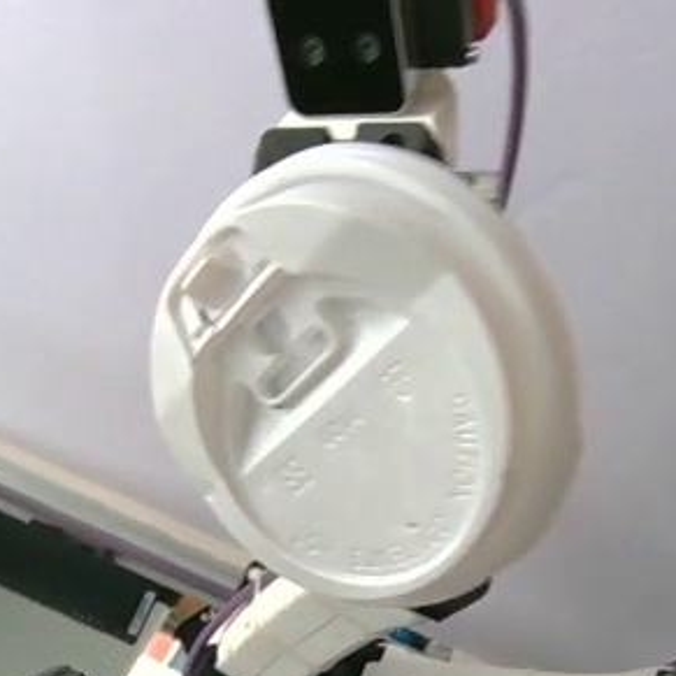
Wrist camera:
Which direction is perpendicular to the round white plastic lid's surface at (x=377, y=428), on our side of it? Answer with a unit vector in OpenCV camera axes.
[-0.49, 0.15, -0.86]
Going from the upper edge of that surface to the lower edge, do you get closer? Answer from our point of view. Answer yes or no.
No.
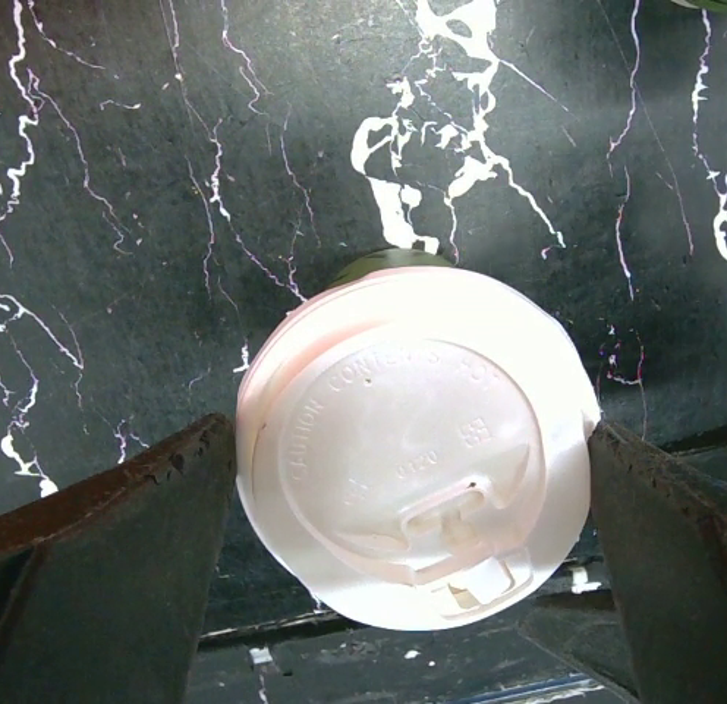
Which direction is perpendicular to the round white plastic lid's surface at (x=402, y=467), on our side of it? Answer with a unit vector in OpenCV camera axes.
[-0.11, 0.29, -0.95]
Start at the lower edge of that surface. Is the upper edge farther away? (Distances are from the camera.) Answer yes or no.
No.
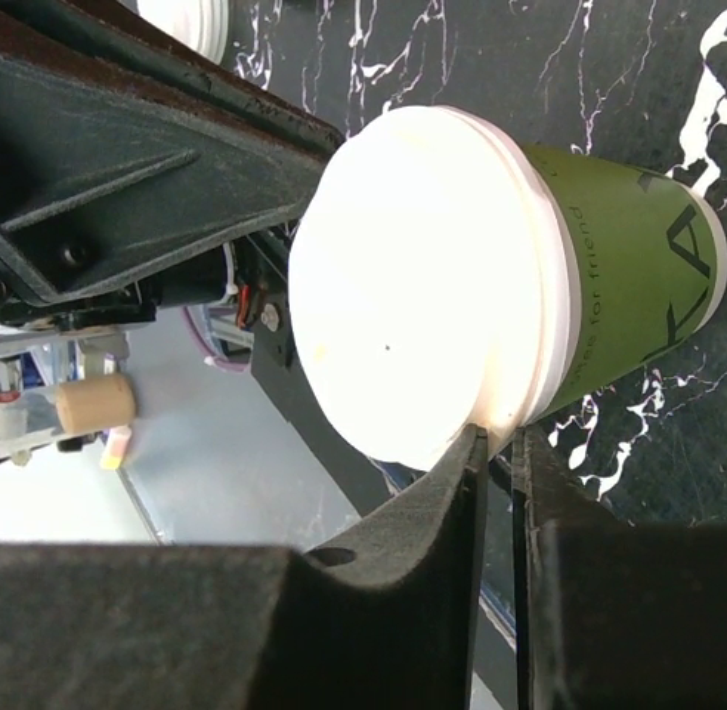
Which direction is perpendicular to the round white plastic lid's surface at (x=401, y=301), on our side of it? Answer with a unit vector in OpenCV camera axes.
[-0.78, 0.15, -0.61]
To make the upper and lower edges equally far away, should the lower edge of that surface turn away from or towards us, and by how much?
Turn it 7° towards us.
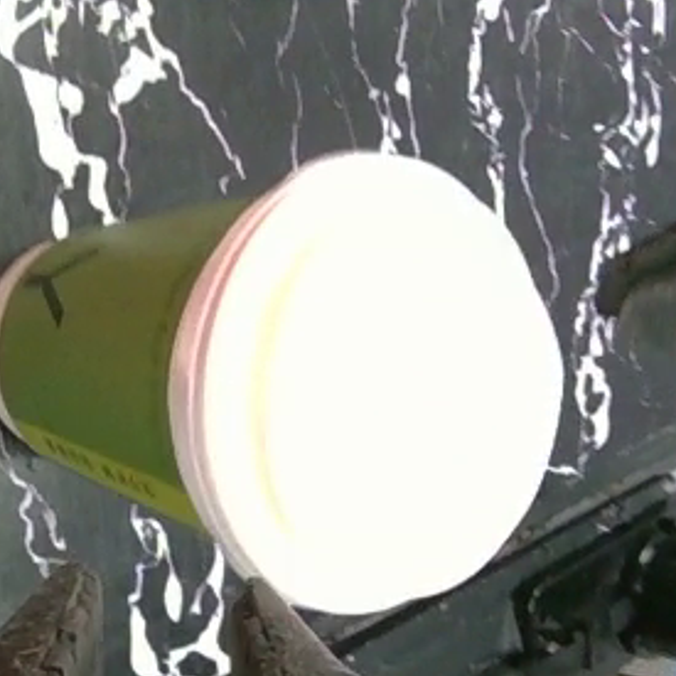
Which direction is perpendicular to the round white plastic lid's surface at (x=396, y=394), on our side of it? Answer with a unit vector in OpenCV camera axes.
[0.64, -0.04, -0.77]
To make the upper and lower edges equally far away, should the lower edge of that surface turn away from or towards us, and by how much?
0°.
